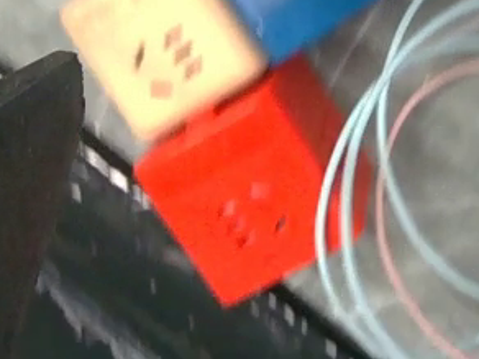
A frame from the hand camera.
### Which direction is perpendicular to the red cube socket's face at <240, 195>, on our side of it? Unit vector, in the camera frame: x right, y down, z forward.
(-0.21, 0.43, -0.88)

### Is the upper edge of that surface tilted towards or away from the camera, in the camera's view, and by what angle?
towards by 27°

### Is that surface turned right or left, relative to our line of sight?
left

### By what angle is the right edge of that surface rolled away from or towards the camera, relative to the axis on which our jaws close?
towards by 6°

